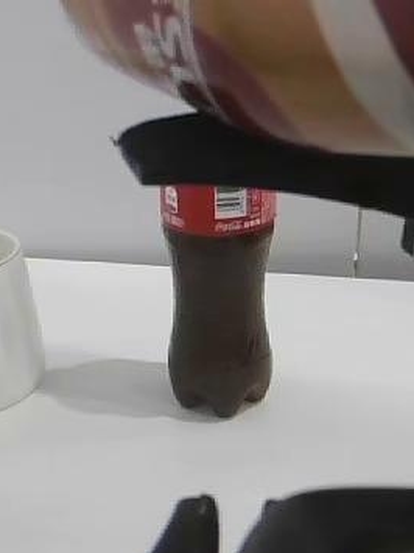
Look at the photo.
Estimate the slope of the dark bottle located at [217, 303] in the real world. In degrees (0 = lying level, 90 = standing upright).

89 degrees.

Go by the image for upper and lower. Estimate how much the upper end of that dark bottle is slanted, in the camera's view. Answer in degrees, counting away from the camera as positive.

-26

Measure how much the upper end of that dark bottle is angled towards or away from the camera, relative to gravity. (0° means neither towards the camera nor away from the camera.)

0 degrees.

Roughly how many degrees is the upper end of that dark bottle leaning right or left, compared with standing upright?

Left by 1 degree.

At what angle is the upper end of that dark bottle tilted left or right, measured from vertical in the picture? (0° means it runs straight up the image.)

Left by 1 degree.

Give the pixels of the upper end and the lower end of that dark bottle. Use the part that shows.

[215, 187] and [220, 416]

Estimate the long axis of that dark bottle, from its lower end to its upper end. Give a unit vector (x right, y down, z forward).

[-0.03, -0.92, -0.40]

